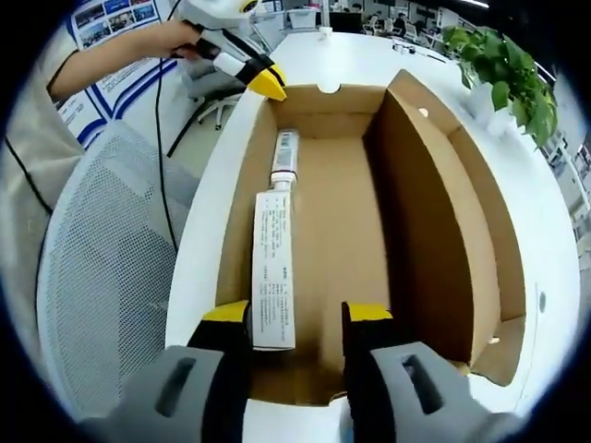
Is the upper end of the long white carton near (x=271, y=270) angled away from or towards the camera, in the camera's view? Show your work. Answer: Ends: upper (x=273, y=190); lower (x=273, y=350)
Axis, lower to upper (right, down, forward): (-0.04, -0.87, 0.49)
Result: Away
